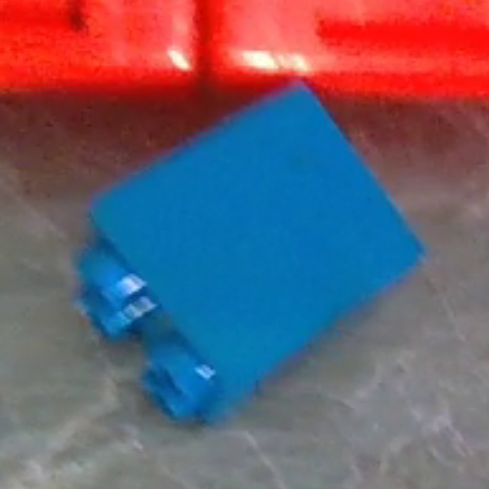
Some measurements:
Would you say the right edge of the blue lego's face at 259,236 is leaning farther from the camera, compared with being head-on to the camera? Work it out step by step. Normal (right, down, forward): [0.14, -0.33, -0.93]
Result: yes
